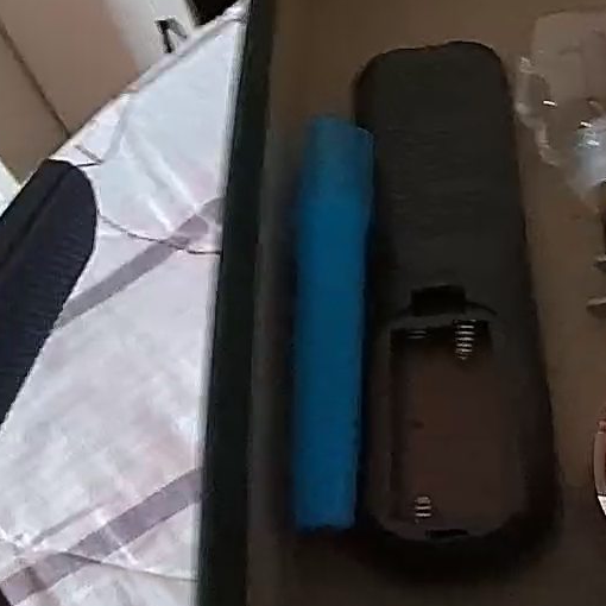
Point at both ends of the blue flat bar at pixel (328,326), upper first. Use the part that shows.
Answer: (335,117) and (323,531)
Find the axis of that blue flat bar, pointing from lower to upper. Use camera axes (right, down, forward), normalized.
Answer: x=0.05, y=-0.90, z=0.43
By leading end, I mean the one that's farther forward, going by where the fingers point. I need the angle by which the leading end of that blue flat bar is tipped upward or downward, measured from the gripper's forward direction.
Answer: Up by 22°.
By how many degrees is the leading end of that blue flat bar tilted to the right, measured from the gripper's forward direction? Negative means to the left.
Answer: 0
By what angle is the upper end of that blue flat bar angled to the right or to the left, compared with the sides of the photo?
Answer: Right by 2°.
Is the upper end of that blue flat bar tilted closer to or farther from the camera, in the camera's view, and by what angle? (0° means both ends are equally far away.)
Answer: Farther by 26°.
